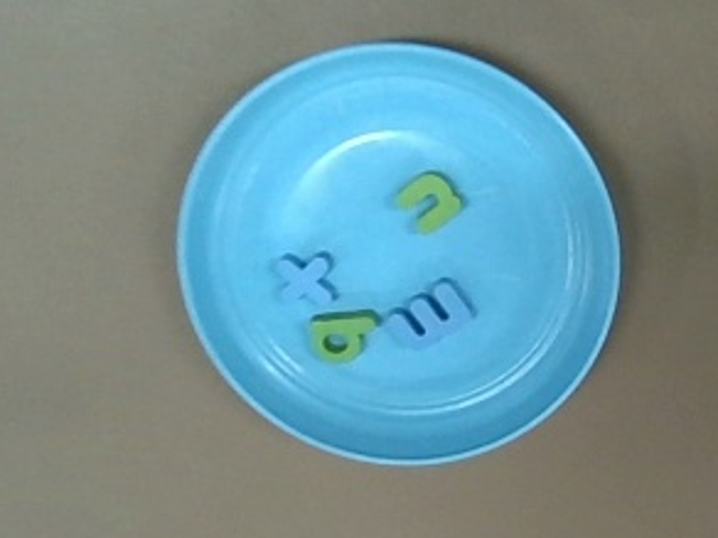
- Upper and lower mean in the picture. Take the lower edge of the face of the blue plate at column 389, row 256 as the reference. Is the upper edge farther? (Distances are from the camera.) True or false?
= false
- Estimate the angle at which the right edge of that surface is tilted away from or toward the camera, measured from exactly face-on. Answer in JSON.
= {"direction": "toward", "degrees": 4}
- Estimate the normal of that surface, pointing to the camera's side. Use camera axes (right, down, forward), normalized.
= x=-0.10, y=0.31, z=-0.94
